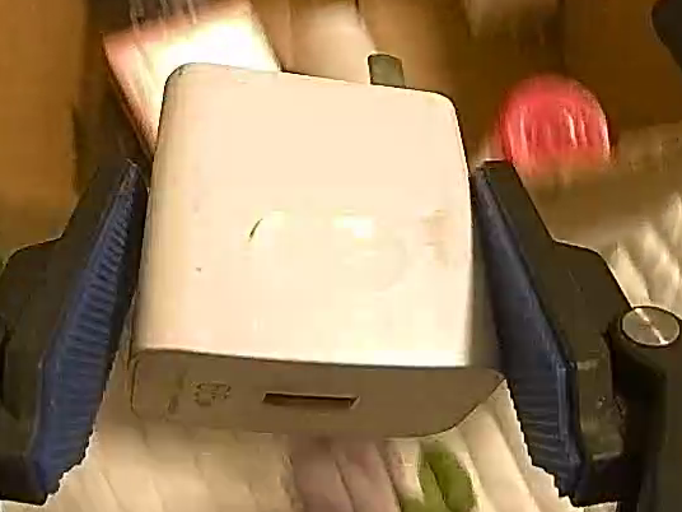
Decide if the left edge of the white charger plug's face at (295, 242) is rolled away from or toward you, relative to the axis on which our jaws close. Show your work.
Normal (right, down, forward): x=0.21, y=-0.46, z=-0.86
Line between the fingertips: x=1.00, y=-0.01, z=0.06
Result: Toward me.

